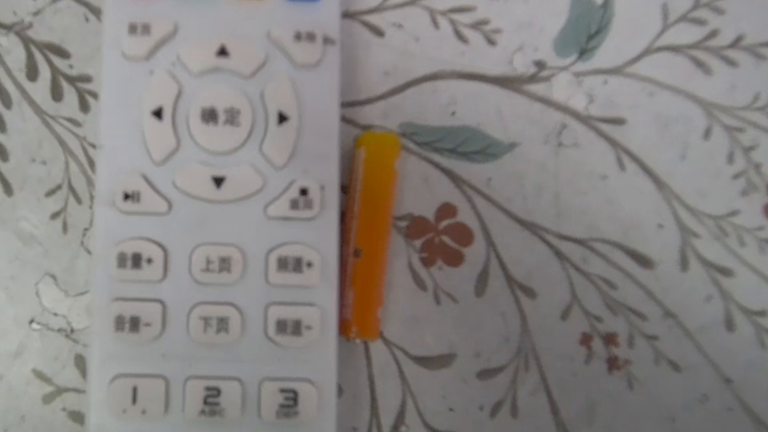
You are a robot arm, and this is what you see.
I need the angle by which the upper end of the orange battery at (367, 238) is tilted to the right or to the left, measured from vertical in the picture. 6 deg right.
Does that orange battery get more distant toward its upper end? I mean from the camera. Yep.
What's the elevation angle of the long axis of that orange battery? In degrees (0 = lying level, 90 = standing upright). 3 deg.
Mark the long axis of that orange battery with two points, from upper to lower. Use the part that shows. (377, 132) and (356, 341)
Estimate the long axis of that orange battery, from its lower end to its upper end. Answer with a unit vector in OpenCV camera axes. (0.08, -0.98, 0.19)
